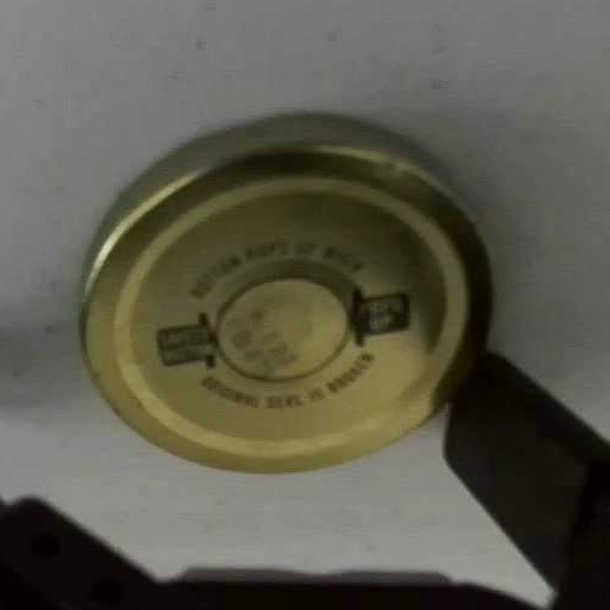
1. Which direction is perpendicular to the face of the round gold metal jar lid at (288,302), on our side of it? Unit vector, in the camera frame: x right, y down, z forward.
x=0.17, y=0.56, z=-0.81
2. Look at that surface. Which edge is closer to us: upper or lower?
the upper edge
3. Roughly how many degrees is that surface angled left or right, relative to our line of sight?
right by 11 degrees
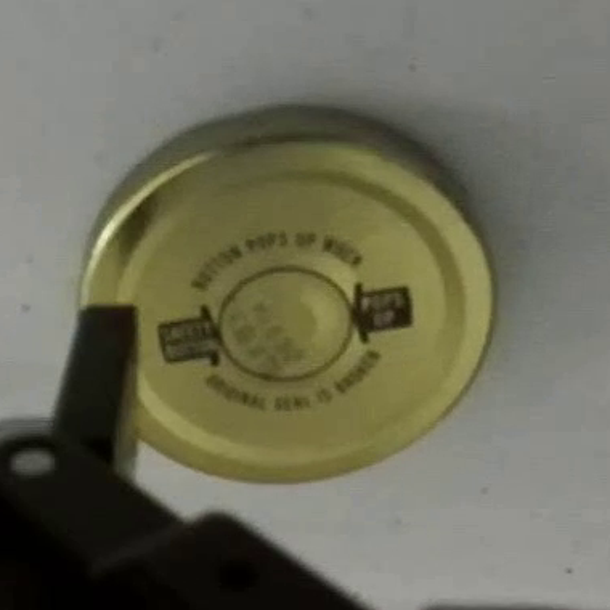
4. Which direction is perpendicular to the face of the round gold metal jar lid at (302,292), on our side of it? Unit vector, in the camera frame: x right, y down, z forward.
x=0.08, y=0.53, z=-0.84
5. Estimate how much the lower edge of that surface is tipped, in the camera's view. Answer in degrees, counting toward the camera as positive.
-32
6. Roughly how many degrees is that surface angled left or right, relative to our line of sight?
right by 5 degrees
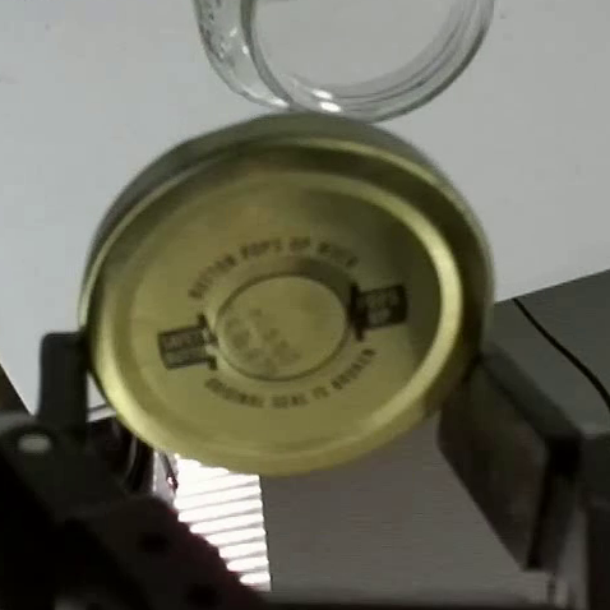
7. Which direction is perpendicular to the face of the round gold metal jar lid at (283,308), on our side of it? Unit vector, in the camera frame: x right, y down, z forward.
x=0.15, y=0.40, z=-0.90
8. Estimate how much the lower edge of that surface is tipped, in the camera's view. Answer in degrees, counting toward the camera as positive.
-24
